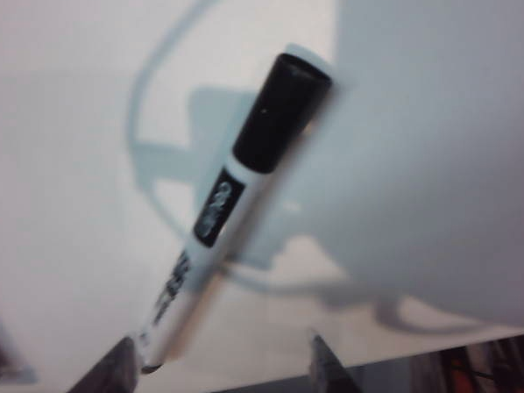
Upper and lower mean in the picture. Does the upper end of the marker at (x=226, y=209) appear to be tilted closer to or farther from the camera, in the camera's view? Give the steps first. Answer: Ends: upper (x=306, y=61); lower (x=139, y=371)
Axis, lower to upper (right, down, forward): (0.43, -0.73, -0.53)
Result: Closer.
